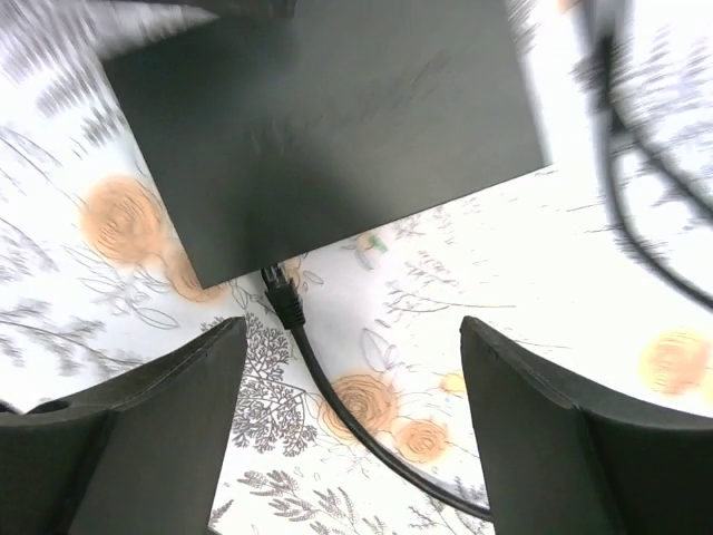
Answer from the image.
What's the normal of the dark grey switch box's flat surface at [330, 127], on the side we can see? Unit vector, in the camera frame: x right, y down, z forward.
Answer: (0.06, 0.21, -0.98)
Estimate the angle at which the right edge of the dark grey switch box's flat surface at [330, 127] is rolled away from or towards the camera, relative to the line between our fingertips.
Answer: Away by 4°.
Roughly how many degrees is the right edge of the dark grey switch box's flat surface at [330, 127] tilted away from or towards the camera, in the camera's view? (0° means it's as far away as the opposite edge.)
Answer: 0°.
